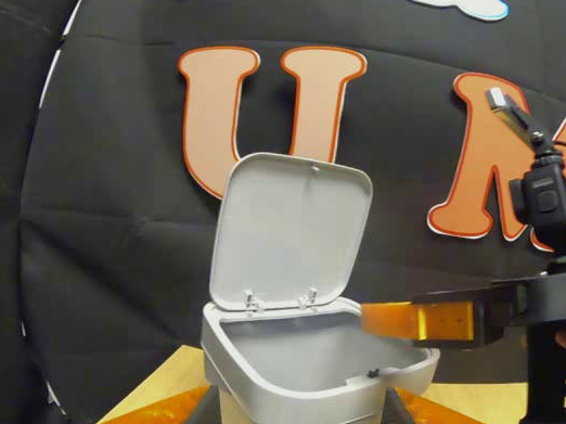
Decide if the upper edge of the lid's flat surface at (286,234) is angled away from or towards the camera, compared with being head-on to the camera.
towards
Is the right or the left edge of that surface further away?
right
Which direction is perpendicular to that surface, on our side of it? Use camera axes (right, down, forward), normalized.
x=0.48, y=0.26, z=-0.84
